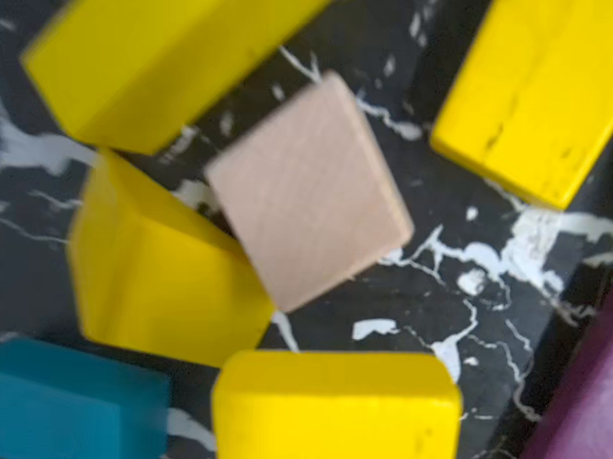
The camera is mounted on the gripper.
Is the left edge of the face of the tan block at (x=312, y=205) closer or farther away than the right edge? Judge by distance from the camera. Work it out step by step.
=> Normal (right, down, forward): x=-0.27, y=0.04, z=-0.96
Result: Farther away.
